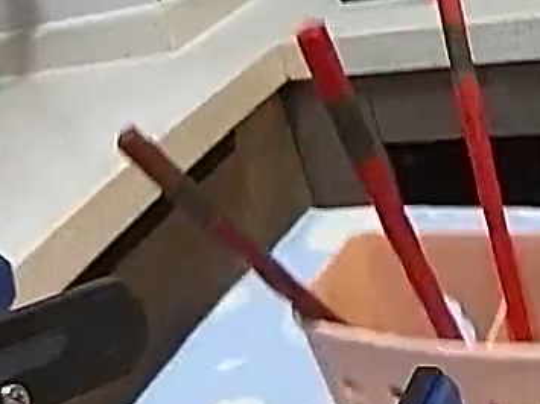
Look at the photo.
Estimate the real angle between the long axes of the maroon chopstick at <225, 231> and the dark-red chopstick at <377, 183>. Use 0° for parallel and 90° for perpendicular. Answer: 17°
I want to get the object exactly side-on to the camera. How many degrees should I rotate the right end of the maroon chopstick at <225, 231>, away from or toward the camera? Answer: Turn it toward the camera by 26°
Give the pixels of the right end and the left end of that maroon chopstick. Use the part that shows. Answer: <335, 327> and <120, 131>
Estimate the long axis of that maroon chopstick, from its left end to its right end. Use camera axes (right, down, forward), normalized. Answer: x=0.65, y=0.61, z=0.45
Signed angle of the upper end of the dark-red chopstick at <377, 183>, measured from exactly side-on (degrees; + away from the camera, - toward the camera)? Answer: -27
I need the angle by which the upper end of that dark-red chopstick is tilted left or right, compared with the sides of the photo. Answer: Left by 25°
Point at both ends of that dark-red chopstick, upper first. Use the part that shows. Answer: <307, 22> and <454, 342>
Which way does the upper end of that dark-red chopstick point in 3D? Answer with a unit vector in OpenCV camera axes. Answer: x=-0.43, y=-0.81, z=-0.40
